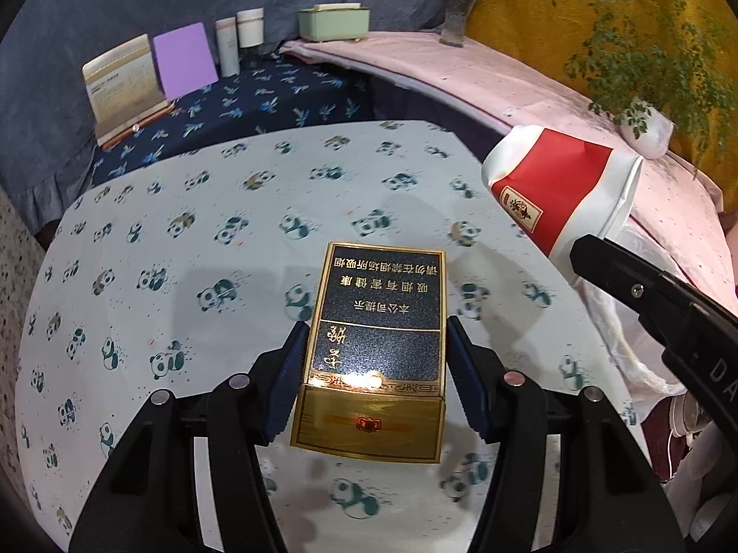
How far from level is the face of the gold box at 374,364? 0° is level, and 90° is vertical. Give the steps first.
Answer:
Normal (right, down, forward): [-0.01, -0.45, -0.89]
Up: [0.05, -0.55, -0.83]
Result: 7°
